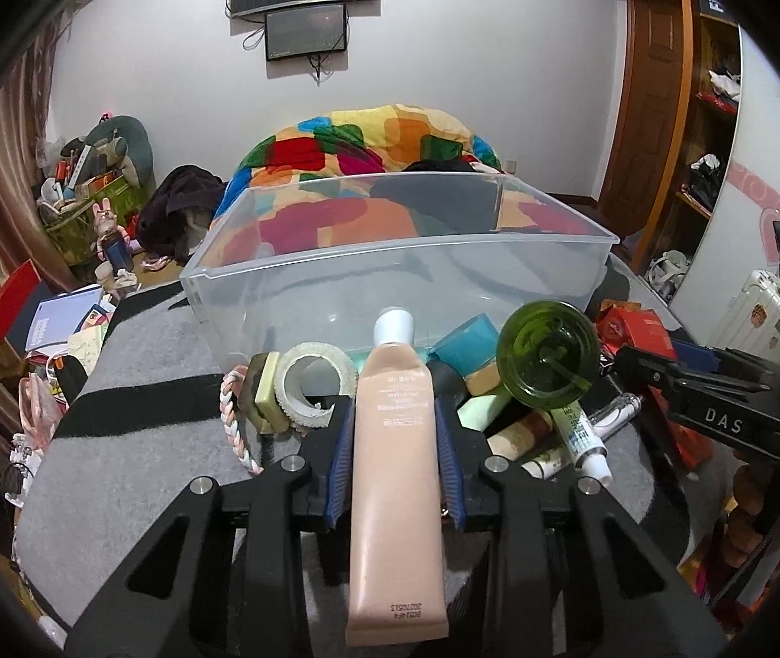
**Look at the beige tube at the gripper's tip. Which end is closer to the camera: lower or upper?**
lower

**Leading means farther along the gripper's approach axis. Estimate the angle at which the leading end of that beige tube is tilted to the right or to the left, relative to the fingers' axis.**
0 degrees

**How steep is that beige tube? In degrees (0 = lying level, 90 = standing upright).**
2 degrees

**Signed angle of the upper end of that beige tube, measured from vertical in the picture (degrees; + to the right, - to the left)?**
-1

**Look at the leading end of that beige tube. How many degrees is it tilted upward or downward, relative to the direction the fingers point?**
up by 23 degrees

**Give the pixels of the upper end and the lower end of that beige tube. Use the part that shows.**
<393, 308> and <398, 647>

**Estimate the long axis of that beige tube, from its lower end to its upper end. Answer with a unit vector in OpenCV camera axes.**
[0.00, -0.62, 0.78]

